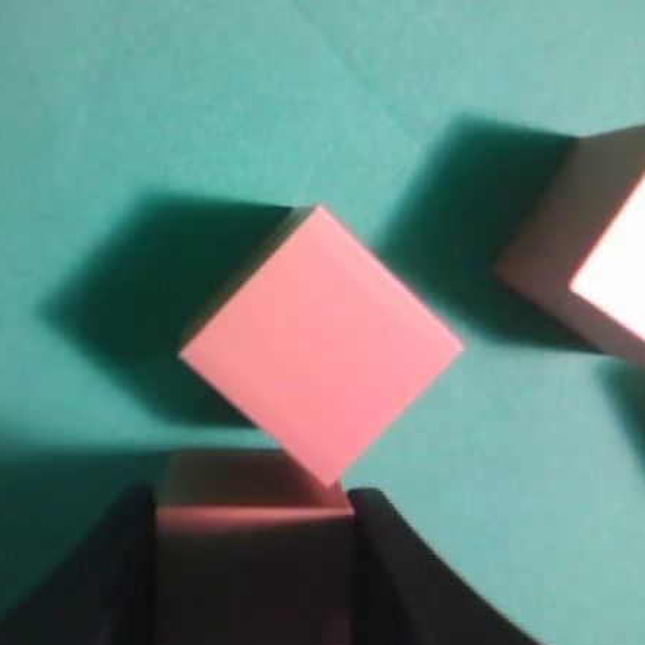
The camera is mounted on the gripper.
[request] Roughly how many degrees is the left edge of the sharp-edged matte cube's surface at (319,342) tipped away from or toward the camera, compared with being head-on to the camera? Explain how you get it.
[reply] Normal (right, down, forward): x=0.10, y=0.08, z=-0.99
Result: toward by 6°
